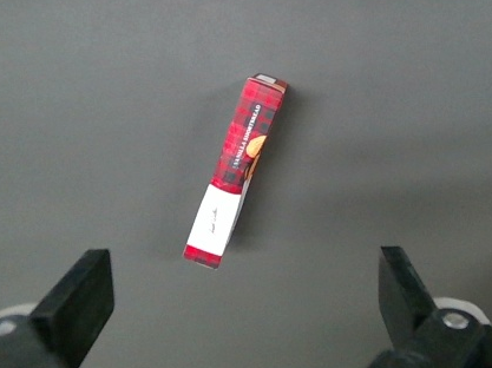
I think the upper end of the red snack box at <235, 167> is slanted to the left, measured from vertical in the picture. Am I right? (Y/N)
N

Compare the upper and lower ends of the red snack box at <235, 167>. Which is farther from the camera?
lower

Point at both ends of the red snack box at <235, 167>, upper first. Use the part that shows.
<270, 76> and <198, 263>

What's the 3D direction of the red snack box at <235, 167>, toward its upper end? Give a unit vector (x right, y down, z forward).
(0.35, -0.89, -0.29)

